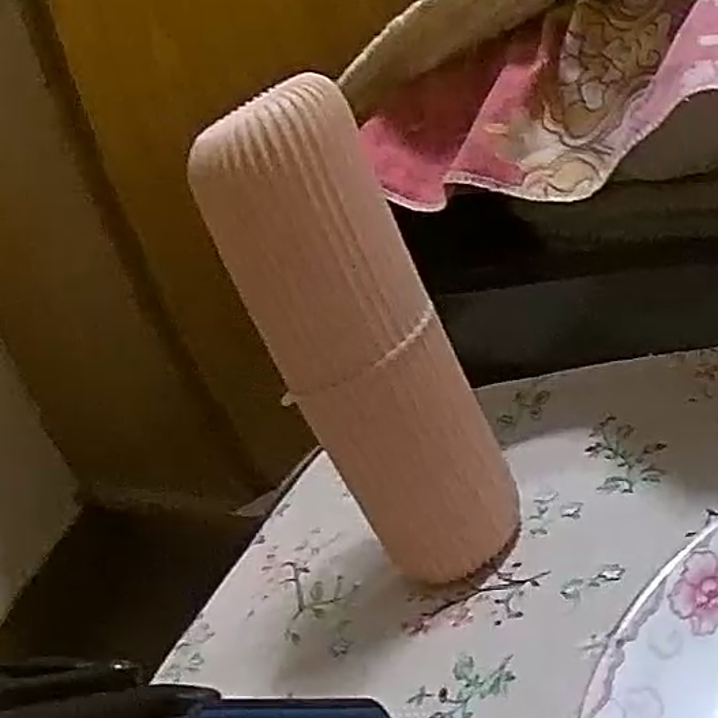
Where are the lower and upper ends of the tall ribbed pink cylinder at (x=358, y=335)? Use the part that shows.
(x=484, y=565) and (x=254, y=98)
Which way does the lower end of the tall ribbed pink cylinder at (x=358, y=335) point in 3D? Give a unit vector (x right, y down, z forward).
x=0.47, y=0.81, z=0.34
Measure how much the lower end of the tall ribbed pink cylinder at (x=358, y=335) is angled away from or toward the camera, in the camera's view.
away from the camera by 20 degrees
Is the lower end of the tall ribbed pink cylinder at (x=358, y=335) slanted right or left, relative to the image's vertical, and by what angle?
right by 26 degrees
